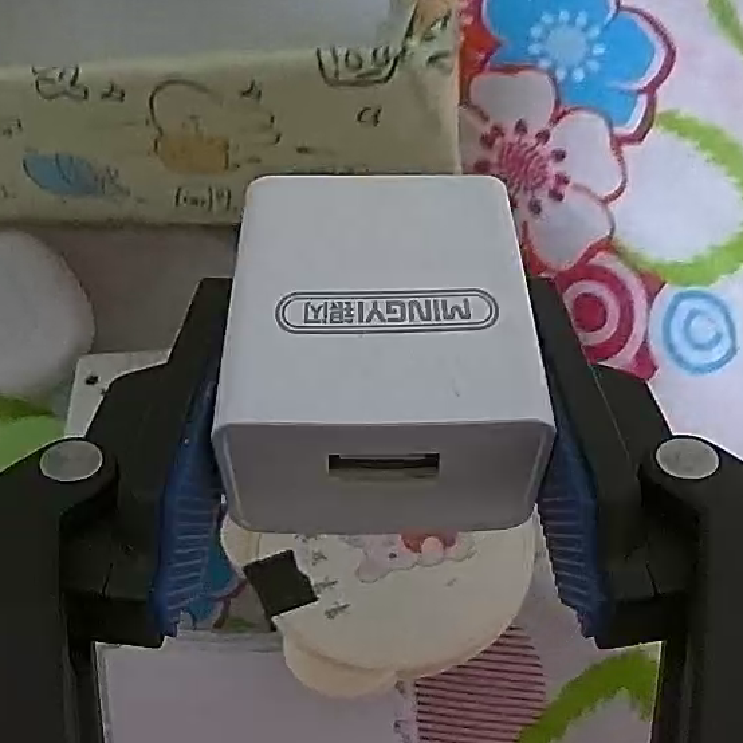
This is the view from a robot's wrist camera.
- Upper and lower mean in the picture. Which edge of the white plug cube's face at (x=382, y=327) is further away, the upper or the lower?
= The upper edge.
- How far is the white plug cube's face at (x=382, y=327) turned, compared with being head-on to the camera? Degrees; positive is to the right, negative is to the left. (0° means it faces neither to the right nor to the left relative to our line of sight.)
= 1
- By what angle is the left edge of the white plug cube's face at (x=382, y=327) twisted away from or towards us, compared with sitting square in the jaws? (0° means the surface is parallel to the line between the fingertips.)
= 0 degrees.
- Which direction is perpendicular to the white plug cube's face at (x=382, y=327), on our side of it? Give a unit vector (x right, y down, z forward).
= (0.01, -0.55, -0.83)
